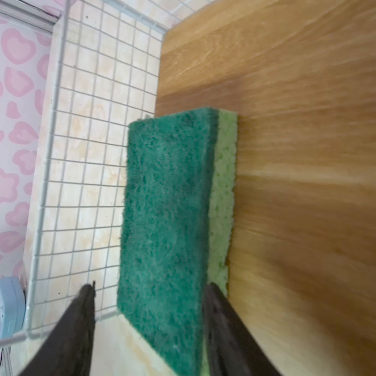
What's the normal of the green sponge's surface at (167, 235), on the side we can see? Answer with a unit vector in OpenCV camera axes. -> (-0.71, -0.02, -0.71)
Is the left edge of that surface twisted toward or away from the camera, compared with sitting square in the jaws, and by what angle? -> 55° away.
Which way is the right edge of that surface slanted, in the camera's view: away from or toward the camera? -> Toward.
